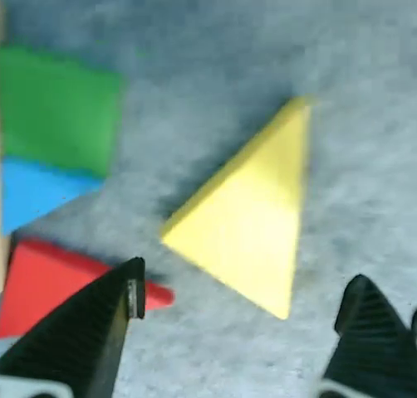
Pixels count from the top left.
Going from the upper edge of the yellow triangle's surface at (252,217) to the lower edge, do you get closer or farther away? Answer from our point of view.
farther away
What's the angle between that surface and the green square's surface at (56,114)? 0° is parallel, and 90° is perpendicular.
3°
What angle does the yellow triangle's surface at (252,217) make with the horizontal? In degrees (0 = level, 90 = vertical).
2°
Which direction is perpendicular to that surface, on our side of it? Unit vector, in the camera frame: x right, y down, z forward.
x=0.04, y=0.55, z=-0.84
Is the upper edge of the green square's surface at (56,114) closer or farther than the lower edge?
closer
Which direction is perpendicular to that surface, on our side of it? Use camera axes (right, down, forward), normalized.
x=0.00, y=0.57, z=-0.82
